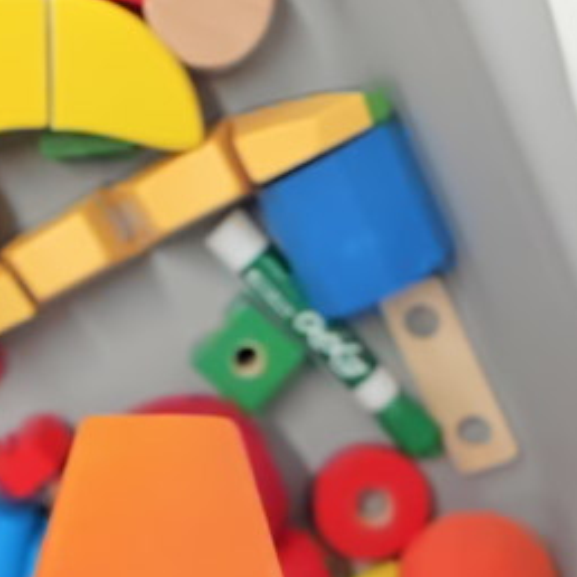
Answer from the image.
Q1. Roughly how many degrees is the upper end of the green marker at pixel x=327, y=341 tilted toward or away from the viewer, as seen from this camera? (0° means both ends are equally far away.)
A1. 11° toward

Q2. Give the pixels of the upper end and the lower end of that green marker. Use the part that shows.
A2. x=217, y=227 and x=436, y=455

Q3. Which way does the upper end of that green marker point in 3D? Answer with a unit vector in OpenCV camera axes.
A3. x=-0.69, y=-0.71, z=-0.14

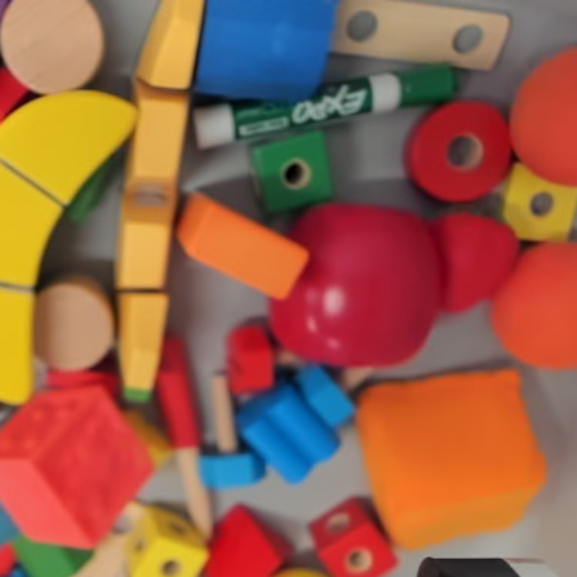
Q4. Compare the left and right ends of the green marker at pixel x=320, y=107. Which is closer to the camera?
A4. left

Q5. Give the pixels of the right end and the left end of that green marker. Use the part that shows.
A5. x=455, y=78 and x=196, y=132

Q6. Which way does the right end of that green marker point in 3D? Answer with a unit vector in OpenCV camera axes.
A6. x=0.97, y=-0.18, z=0.16

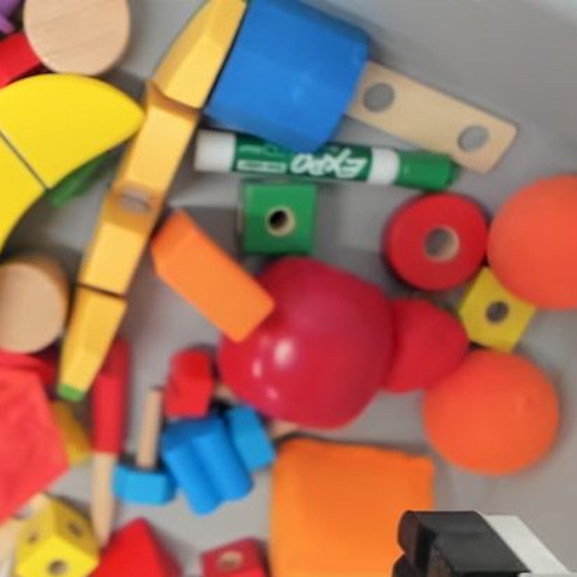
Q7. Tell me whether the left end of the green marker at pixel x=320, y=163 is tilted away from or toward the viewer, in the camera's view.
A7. toward

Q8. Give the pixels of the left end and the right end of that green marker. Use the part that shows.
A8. x=195, y=152 and x=456, y=174

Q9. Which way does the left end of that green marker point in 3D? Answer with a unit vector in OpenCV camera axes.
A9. x=-0.97, y=-0.09, z=-0.22

